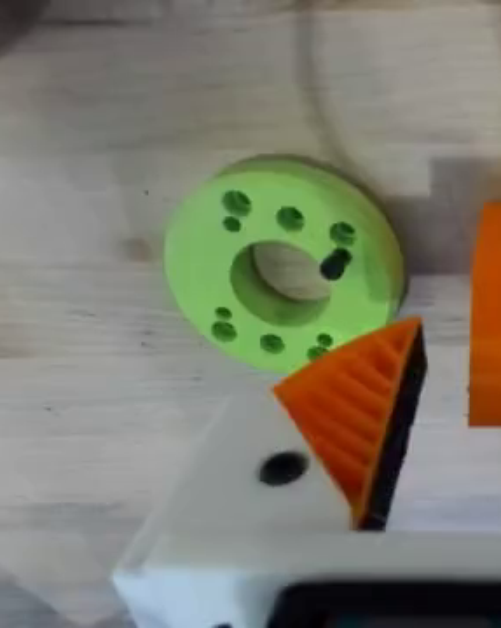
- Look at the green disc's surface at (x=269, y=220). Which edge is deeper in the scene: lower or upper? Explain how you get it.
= Normal (right, down, forward): [-0.35, 0.50, -0.79]
Result: Lower
